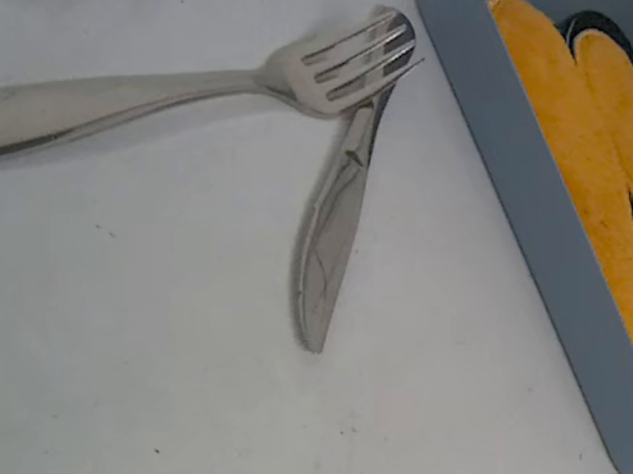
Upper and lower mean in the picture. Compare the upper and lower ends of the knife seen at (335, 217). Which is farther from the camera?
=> Upper.
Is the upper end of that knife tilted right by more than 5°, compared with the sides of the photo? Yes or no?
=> Yes.
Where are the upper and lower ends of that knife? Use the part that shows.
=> (374, 78) and (299, 347)
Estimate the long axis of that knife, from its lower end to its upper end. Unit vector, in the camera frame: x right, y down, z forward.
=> [0.25, -0.67, 0.70]
